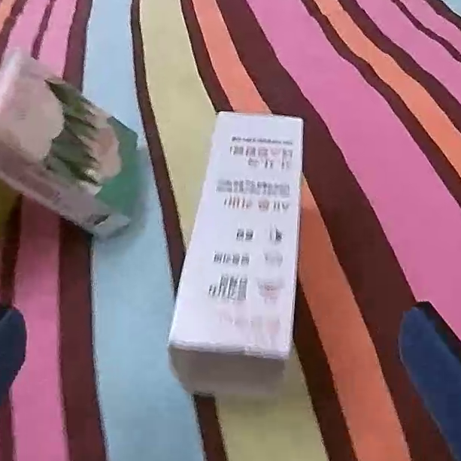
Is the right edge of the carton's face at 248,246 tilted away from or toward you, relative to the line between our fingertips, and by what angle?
6 degrees toward me
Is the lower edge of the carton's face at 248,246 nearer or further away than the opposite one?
Nearer
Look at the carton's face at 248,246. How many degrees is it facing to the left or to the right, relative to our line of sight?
4 degrees to the left
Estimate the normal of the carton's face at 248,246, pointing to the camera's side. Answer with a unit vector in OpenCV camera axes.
(-0.08, -0.56, -0.82)
